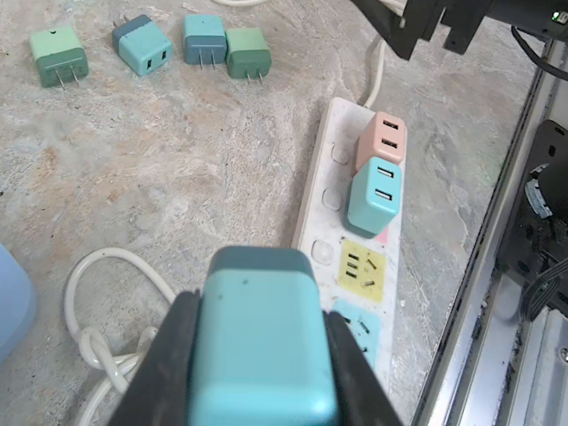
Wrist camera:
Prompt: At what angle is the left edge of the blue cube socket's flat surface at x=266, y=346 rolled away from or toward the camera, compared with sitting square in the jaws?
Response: Toward by 1 deg.

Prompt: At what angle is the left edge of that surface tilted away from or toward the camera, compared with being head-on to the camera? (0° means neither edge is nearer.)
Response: Toward by 3 deg.

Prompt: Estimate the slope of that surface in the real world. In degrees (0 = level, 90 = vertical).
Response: 34 deg.

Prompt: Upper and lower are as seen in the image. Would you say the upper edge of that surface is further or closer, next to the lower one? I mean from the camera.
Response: Further.

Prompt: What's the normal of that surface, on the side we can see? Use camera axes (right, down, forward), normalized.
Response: x=0.05, y=-0.82, z=-0.57

